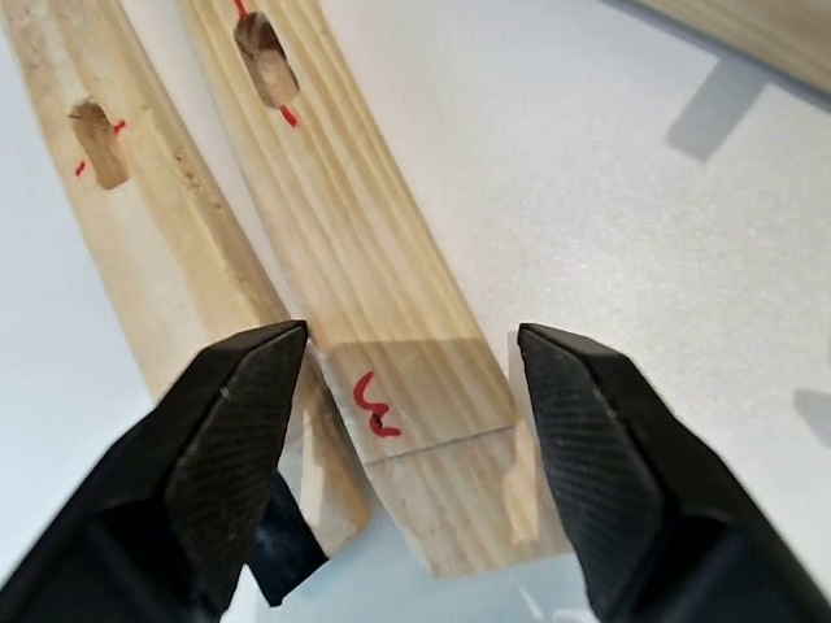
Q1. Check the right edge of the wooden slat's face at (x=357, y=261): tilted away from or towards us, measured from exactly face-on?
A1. Towards.

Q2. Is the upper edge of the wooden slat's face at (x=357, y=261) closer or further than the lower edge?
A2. Further.

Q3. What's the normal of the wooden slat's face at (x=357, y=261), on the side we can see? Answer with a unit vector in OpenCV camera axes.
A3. x=-0.11, y=-0.14, z=-0.98

